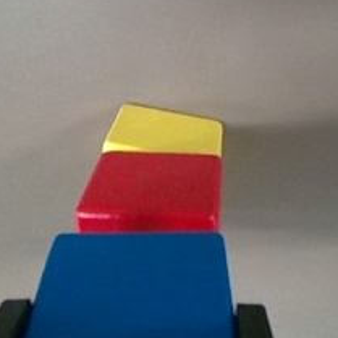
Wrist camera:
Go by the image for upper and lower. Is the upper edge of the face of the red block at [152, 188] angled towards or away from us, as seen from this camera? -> away from us
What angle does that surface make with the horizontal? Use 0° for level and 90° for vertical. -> 88 deg
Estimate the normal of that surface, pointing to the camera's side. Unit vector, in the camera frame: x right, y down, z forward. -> [0.01, -0.88, -0.48]
